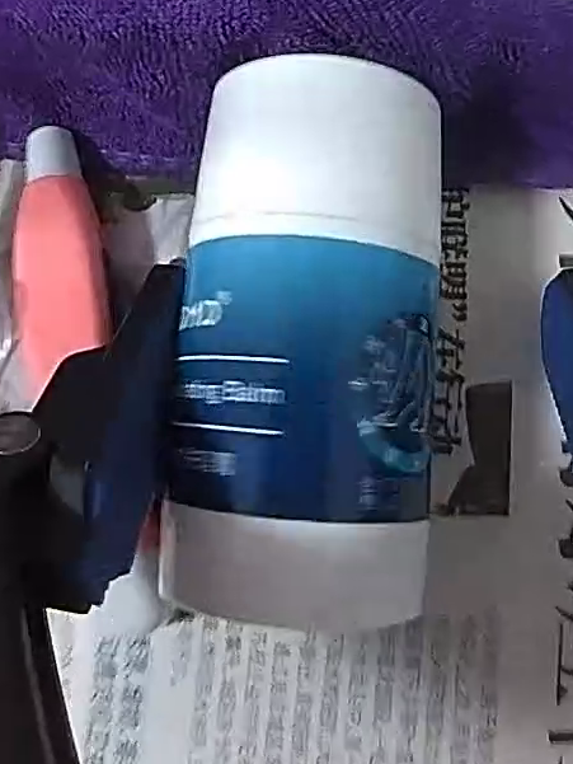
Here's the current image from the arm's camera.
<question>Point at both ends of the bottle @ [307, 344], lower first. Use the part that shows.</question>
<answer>[300, 631] and [320, 54]</answer>
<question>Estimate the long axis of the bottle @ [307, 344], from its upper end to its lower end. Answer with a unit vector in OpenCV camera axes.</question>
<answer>[-0.05, 0.99, -0.11]</answer>
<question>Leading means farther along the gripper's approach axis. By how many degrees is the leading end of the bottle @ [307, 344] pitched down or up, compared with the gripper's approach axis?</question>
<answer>47° up</answer>
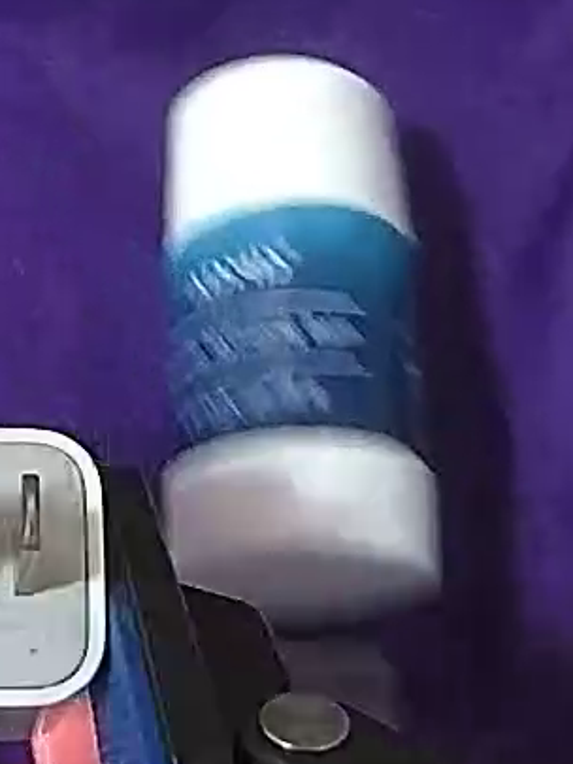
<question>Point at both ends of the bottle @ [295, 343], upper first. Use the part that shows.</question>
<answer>[288, 52] and [287, 633]</answer>
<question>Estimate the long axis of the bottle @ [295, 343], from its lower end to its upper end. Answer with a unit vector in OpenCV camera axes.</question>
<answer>[0.00, -0.91, 0.41]</answer>
